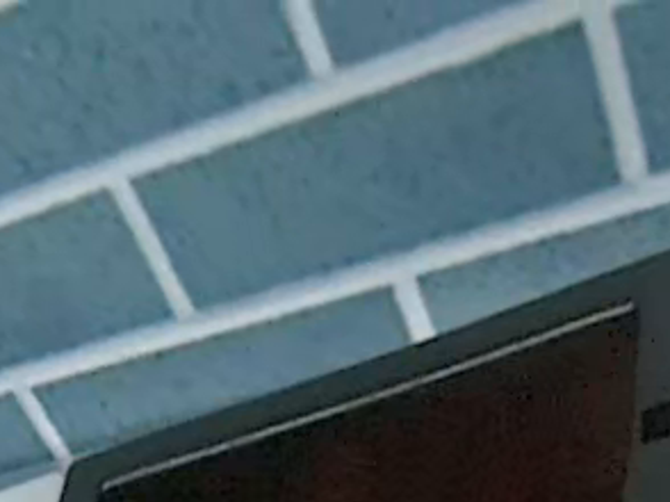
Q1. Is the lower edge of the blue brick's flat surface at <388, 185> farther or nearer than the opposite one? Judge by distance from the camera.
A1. Farther

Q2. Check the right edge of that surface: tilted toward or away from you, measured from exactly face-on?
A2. Toward

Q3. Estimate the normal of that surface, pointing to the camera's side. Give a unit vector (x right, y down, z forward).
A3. (-0.22, 0.61, -0.76)

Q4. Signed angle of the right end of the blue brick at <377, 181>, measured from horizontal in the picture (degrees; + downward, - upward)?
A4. -16

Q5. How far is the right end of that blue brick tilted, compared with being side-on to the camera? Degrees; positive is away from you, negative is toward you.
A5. -23

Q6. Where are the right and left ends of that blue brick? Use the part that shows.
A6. <614, 113> and <152, 246>

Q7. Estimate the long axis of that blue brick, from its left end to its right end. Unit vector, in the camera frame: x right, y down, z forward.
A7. (0.90, -0.17, -0.40)

